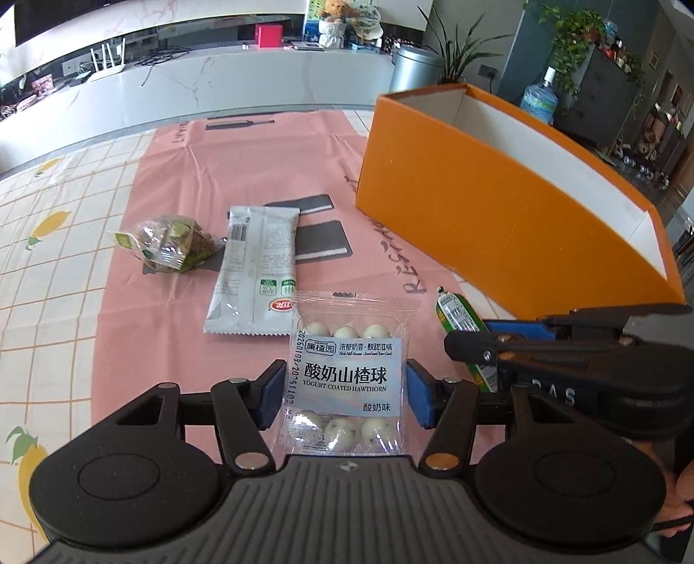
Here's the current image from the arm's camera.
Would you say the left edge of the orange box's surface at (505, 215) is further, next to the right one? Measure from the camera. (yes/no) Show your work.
Normal (right, down, forward): (-0.63, 0.54, -0.56)
Result: Yes
